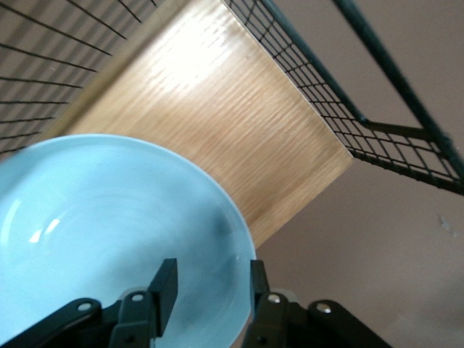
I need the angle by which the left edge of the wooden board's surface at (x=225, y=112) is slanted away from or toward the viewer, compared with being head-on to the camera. Toward the viewer by 2°.
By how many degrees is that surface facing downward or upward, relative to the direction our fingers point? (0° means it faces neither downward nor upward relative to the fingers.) Downward by 8°.
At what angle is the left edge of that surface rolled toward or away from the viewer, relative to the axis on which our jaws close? Toward the viewer by 3°.
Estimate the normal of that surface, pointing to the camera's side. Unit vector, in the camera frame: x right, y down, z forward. [0.06, 0.25, -0.97]
